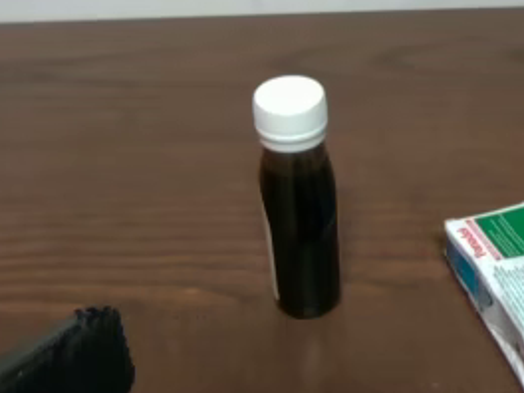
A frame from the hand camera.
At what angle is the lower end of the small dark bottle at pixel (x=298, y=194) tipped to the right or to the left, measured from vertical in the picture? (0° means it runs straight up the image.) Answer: 5 deg right
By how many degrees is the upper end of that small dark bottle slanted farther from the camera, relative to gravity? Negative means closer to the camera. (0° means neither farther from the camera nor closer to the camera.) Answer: 6
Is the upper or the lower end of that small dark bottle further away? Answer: lower
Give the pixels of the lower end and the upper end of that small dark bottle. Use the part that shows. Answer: (x=308, y=317) and (x=288, y=76)
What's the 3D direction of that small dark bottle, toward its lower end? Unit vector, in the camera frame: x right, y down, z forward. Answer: (0.10, 0.83, 0.54)
